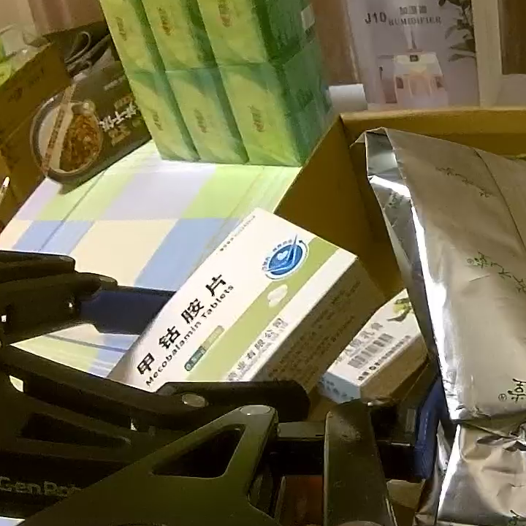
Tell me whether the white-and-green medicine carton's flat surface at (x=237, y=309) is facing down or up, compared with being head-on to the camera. Up.
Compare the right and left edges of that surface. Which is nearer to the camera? The right edge.
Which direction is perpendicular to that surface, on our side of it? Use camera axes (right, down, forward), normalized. x=-0.53, y=-0.62, z=-0.58
